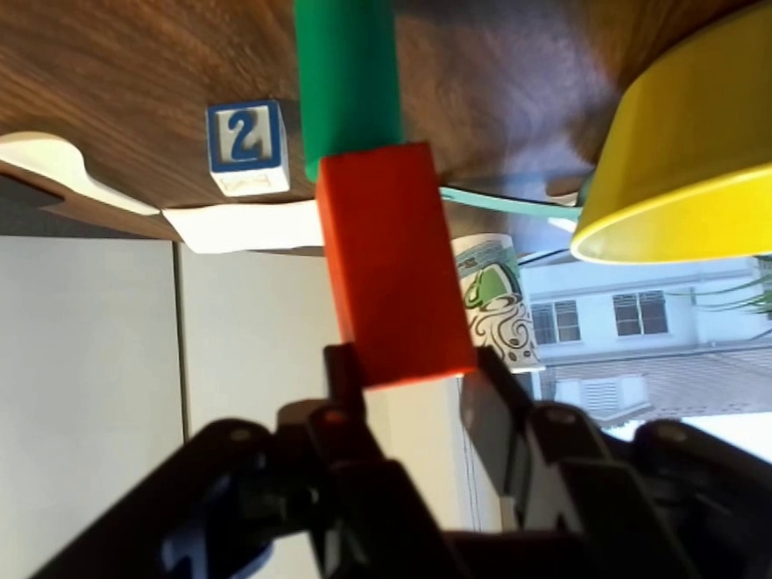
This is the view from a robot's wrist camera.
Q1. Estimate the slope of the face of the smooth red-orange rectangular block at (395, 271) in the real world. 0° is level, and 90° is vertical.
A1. 87 deg

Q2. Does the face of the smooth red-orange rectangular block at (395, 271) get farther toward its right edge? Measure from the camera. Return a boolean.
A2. true

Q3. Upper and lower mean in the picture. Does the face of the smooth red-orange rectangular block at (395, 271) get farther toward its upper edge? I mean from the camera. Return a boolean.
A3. true

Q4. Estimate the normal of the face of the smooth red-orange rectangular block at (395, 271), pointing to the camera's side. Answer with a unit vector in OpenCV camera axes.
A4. [0.15, -0.22, -0.97]

